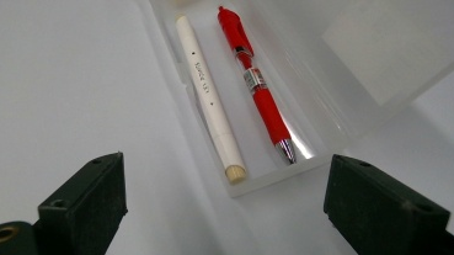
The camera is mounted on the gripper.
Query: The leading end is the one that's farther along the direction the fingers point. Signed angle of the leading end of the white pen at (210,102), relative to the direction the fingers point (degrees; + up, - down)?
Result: 43
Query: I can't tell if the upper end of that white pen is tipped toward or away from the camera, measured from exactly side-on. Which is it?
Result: away from the camera
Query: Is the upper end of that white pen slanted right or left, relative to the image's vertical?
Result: left
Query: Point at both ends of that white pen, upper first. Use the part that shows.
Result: (179,15) and (239,181)
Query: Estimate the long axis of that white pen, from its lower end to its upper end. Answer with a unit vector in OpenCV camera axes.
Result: x=-0.31, y=-0.81, z=0.51
